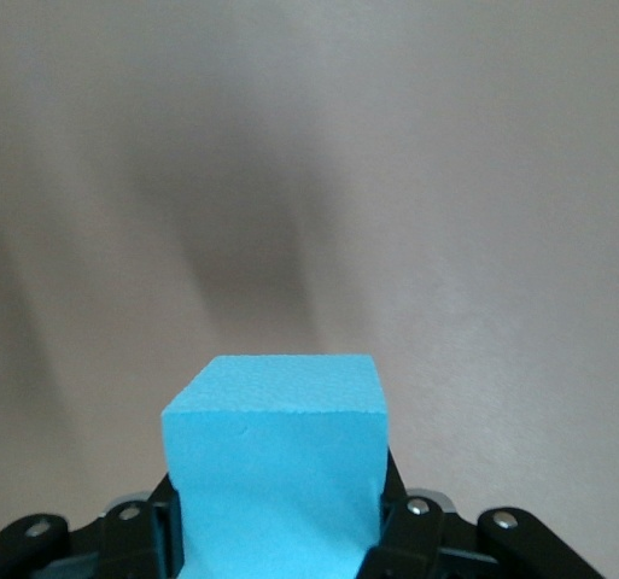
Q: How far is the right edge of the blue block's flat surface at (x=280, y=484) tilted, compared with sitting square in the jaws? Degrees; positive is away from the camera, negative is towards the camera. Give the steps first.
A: Normal (right, down, forward): (-0.05, 0.11, -0.99)
Line between the fingertips: (1.00, -0.01, -0.01)
Result: -3
